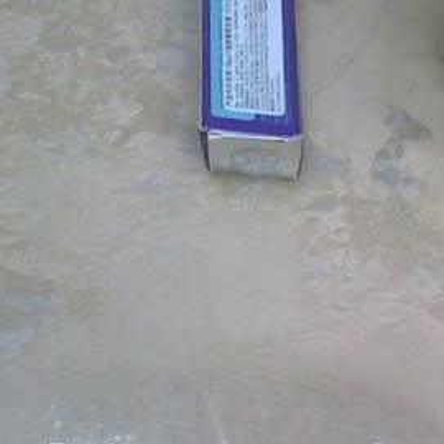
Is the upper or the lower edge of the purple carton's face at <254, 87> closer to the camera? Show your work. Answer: Normal (right, down, forward): (-0.04, -0.46, -0.89)
Result: The lower edge
